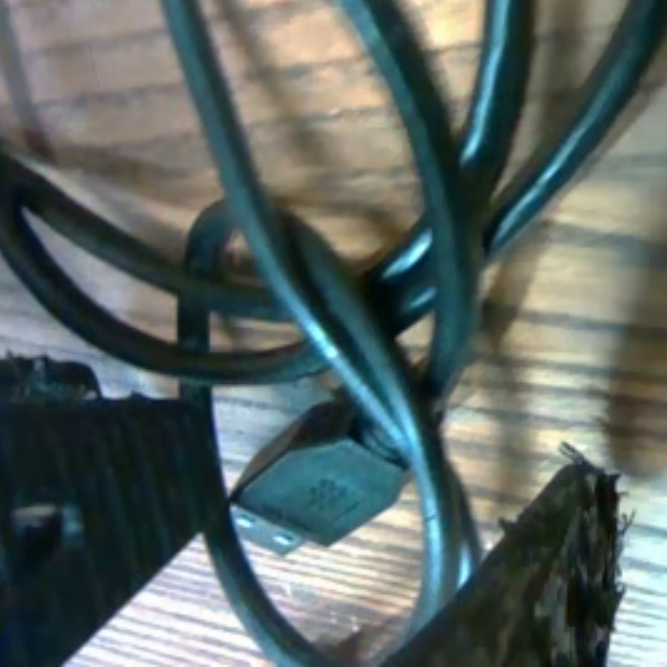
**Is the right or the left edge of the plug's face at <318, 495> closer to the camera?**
Right

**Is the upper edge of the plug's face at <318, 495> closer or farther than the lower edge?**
Closer

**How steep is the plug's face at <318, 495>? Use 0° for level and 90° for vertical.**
25°

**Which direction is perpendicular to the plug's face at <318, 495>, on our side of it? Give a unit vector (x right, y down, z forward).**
x=-0.26, y=0.67, z=-0.70

